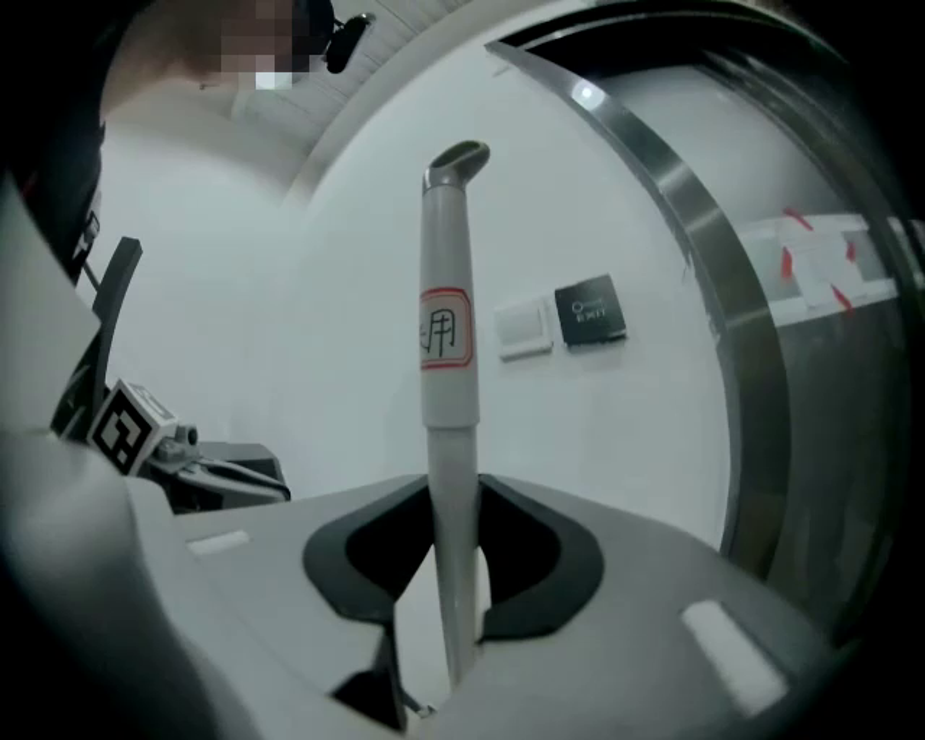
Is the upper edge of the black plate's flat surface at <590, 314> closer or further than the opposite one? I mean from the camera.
Further.
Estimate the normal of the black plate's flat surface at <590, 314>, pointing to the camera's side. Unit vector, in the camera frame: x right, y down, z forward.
(-0.59, -0.13, -0.80)
